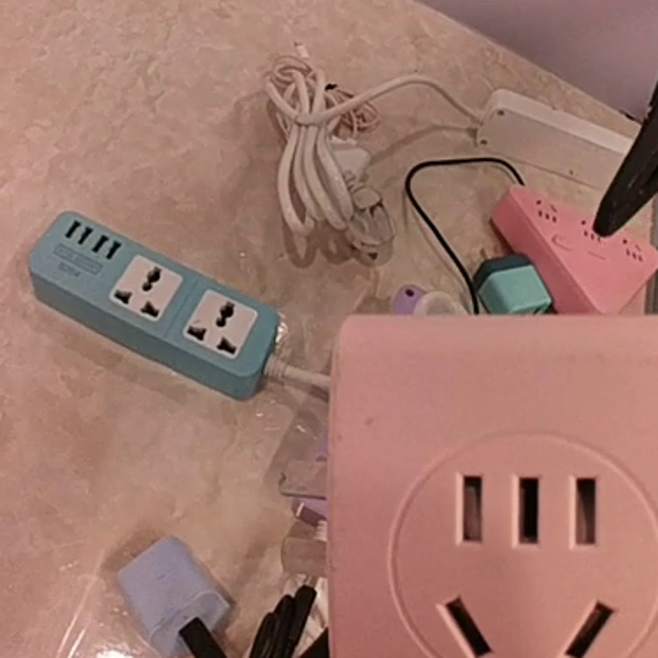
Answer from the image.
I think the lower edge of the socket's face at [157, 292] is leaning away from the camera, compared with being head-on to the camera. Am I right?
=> no
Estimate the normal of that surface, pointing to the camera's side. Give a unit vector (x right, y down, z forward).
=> [0.18, -0.49, -0.86]
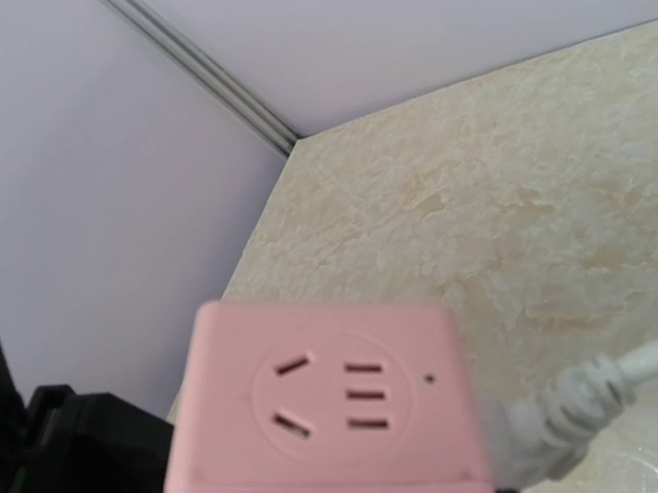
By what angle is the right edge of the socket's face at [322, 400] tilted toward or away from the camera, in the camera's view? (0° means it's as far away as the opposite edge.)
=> 4 degrees away from the camera
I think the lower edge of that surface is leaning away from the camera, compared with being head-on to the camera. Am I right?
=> no
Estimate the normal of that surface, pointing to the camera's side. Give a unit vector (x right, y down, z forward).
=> [0.06, -0.78, -0.62]
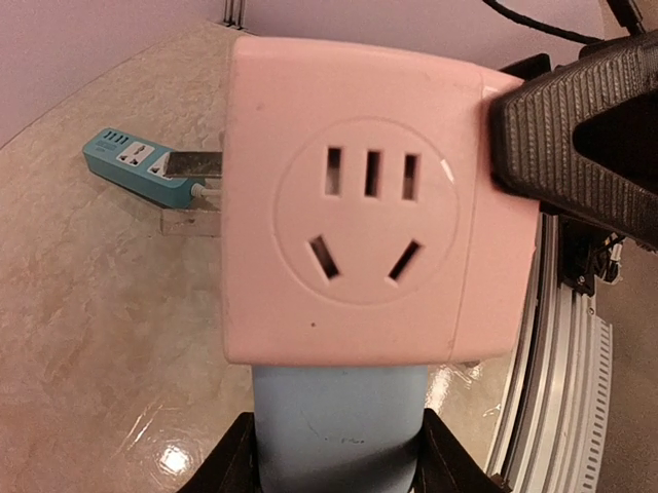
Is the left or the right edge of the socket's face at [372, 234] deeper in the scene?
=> the right edge
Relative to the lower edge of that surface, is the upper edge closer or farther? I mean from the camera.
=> closer
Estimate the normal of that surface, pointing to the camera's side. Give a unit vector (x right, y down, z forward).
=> [0.07, 0.19, -0.98]
